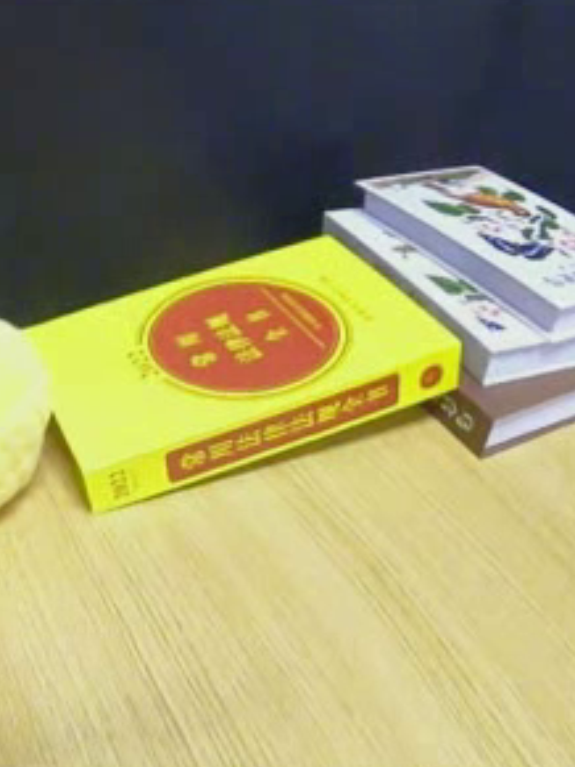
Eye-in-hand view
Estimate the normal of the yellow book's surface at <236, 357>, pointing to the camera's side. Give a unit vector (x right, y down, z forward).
x=-0.03, y=-0.75, z=-0.66
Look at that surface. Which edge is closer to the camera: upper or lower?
lower
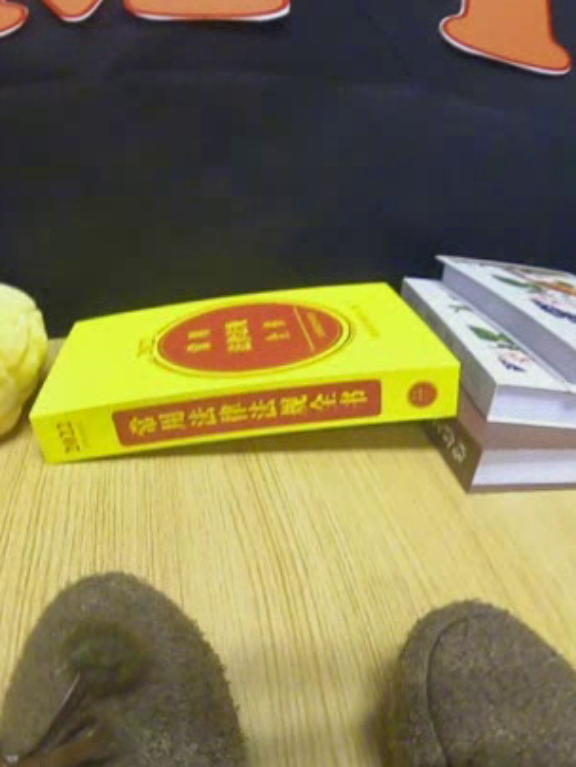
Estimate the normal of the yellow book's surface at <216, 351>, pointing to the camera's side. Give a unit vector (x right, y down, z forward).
x=-0.08, y=-0.86, z=-0.50
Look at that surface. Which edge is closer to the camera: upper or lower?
lower
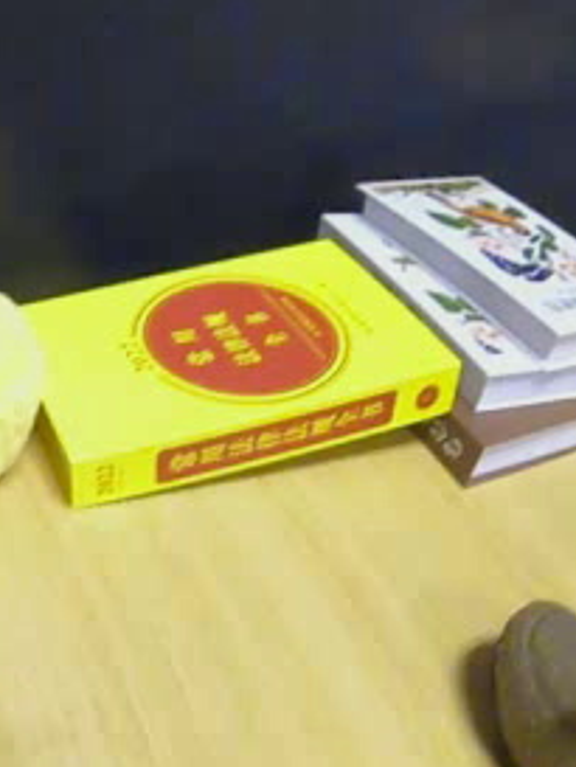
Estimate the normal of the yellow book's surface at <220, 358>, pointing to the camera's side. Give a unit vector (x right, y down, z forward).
x=0.09, y=-0.76, z=-0.64
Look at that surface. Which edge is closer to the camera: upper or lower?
lower
